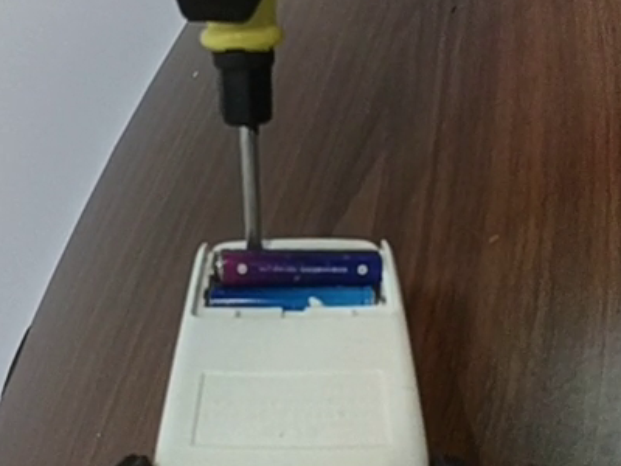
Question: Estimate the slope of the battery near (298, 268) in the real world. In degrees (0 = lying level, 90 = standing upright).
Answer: 48 degrees

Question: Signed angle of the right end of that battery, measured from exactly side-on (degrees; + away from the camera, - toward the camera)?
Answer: 4

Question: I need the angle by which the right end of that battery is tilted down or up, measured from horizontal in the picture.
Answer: 0 degrees

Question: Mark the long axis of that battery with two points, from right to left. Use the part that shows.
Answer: (381, 268) and (216, 267)

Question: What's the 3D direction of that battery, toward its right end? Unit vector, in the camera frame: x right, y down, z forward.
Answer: (1.00, 0.01, 0.09)

